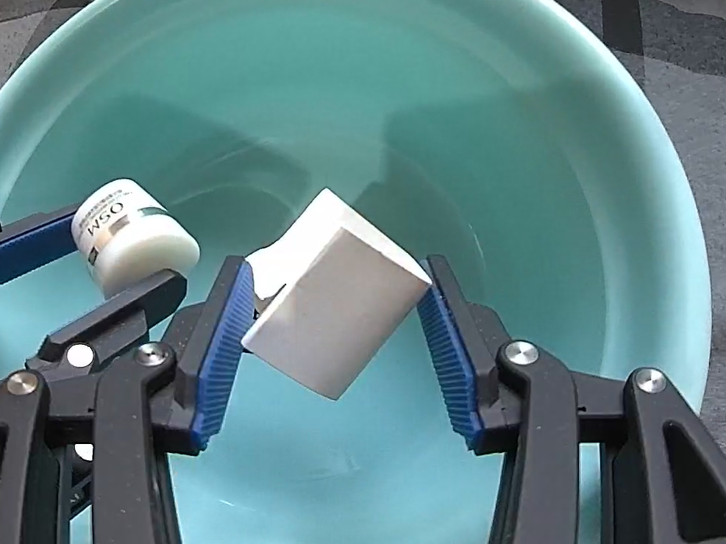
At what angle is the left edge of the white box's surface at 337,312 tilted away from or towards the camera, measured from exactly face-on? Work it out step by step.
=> Normal (right, down, forward): (0.09, 0.25, -0.96)
Result: 2° towards the camera.
